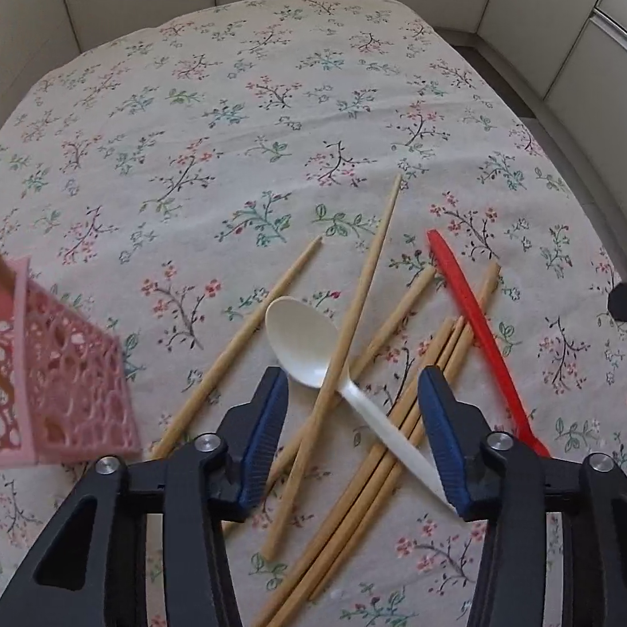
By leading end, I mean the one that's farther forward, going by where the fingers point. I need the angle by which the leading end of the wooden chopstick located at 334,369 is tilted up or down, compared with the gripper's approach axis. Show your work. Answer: Ends: upper 400,174; lower 267,560
Axis, lower to upper (right, down, forward): x=0.35, y=-0.89, z=0.30
Fingers: x=0.10, y=-0.34, z=0.93
Result: Up by 50 degrees.
